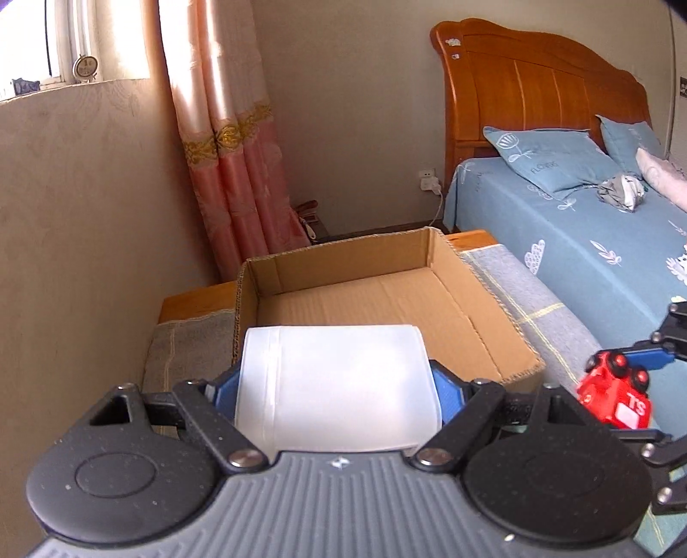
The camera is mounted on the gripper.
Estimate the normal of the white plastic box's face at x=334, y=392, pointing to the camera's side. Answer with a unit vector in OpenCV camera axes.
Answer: (0.04, -0.67, -0.74)
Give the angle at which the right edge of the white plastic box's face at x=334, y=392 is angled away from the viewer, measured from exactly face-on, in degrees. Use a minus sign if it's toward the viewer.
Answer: 1
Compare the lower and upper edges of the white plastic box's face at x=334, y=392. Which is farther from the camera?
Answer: the upper edge
